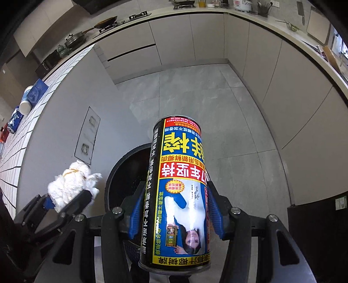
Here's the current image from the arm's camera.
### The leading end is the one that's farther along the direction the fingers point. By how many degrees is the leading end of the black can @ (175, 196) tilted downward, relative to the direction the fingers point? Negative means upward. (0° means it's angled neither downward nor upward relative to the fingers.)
-41

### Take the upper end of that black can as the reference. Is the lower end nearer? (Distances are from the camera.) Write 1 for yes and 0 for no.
1

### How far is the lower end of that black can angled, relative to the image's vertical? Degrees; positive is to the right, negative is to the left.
1

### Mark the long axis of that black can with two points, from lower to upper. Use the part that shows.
(176, 275) and (175, 115)

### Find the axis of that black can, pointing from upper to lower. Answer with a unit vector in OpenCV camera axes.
x=0.00, y=0.79, z=-0.61

